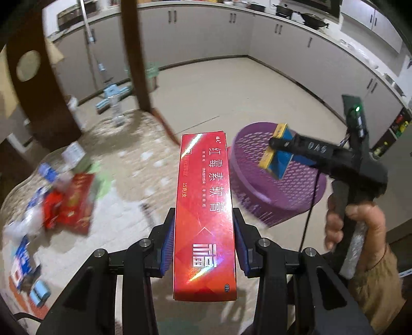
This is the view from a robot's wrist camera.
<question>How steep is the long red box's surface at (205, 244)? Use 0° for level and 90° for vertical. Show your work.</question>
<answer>Normal (right, down, forward): x=-0.07, y=-0.57, z=-0.82
Up: x=0.07, y=-0.53, z=-0.84
Result: 9 deg.</answer>
